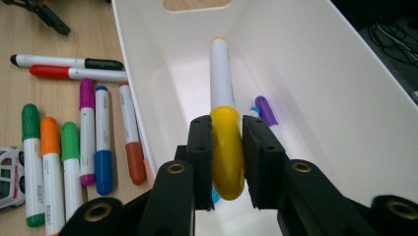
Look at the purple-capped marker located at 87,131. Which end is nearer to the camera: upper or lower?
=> The lower end.
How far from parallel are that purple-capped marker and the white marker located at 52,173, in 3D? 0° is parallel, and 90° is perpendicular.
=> 6 degrees.
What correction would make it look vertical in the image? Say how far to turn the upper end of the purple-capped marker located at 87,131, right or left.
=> 0 degrees.
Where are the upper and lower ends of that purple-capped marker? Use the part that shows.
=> 87,78 and 88,184
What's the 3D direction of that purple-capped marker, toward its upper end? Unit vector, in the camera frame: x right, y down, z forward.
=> [-0.23, -0.89, 0.39]
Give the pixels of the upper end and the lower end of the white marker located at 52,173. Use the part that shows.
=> 49,117 and 55,235
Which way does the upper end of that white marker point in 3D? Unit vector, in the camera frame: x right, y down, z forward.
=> [-0.34, -0.86, 0.39]
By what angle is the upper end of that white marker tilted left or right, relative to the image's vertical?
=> 3 degrees left.
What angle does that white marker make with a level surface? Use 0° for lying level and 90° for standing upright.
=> 2 degrees.
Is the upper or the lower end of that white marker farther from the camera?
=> The upper end.
